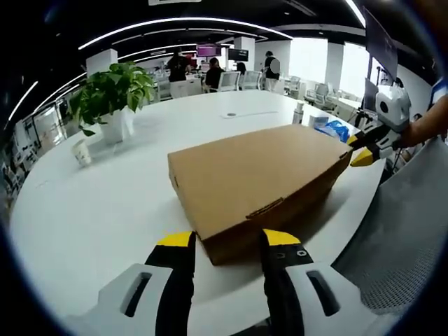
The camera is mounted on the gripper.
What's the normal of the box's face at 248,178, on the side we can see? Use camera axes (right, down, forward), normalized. x=-0.02, y=-0.78, z=-0.62
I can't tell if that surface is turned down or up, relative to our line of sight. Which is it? up
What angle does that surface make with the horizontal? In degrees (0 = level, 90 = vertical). 0°
